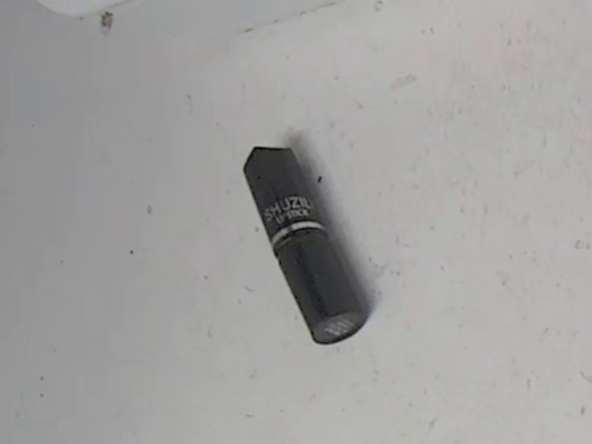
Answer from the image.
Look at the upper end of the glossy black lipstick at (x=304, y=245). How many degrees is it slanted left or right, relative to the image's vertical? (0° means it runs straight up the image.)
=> left by 24 deg
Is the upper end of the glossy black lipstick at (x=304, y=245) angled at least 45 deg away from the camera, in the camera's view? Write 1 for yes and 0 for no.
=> 0
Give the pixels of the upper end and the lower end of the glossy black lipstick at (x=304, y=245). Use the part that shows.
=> (x=261, y=146) and (x=346, y=338)
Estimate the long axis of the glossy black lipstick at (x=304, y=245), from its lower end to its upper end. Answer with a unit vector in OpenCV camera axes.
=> x=-0.35, y=-0.82, z=0.46
